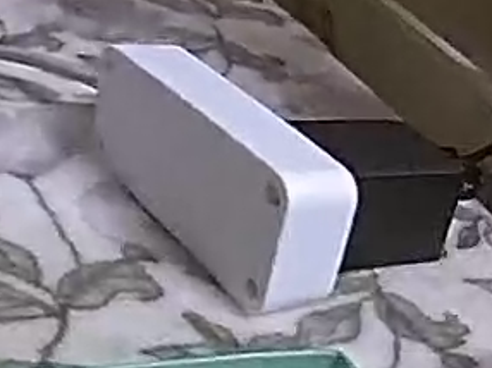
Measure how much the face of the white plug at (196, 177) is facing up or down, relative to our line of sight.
Down by 8 degrees

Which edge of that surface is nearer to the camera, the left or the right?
Right

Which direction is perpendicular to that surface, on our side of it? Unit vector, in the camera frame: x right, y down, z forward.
[-0.80, 0.07, -0.59]

